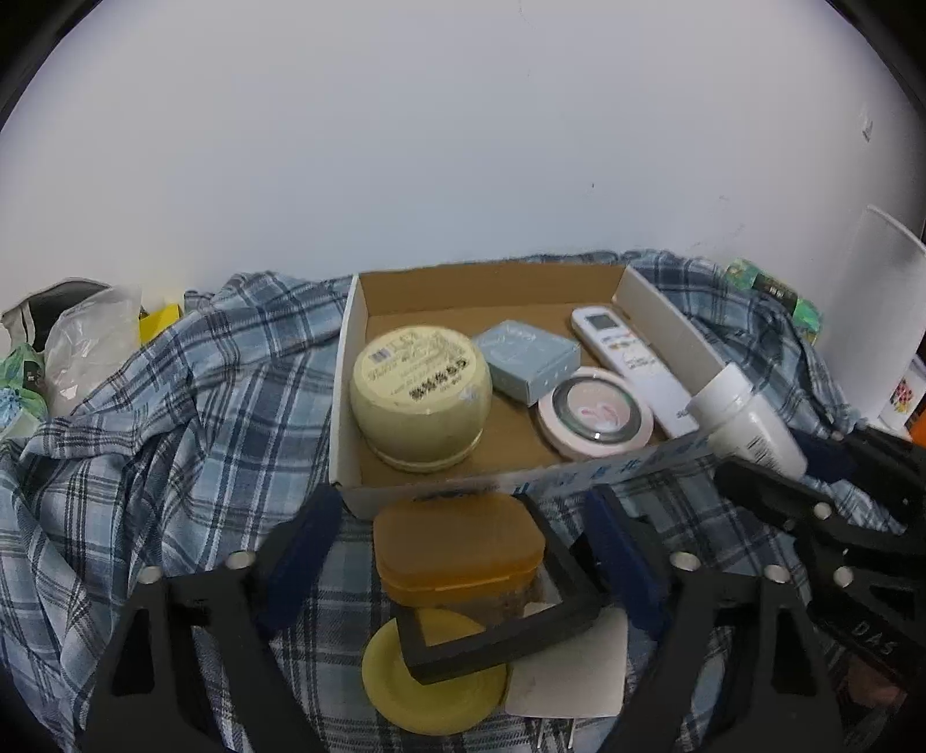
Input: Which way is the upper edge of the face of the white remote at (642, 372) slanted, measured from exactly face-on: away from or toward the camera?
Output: Away.
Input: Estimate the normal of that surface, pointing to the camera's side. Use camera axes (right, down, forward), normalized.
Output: (-0.01, -0.72, -0.70)
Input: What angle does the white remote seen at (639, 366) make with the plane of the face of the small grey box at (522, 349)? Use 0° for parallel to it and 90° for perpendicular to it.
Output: 11°.
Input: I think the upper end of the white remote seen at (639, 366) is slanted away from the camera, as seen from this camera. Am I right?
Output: Yes.
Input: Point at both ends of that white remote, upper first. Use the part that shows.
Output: (578, 305) and (695, 431)
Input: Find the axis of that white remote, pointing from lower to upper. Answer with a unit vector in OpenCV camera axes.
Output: (-0.33, -0.65, 0.68)
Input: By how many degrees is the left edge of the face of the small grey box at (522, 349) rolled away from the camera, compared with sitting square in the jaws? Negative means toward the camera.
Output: 12
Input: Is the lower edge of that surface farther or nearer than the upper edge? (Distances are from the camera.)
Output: Nearer.
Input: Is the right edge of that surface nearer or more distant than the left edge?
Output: Nearer.
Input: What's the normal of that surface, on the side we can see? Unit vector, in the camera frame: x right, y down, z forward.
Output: (-0.20, -0.80, -0.57)
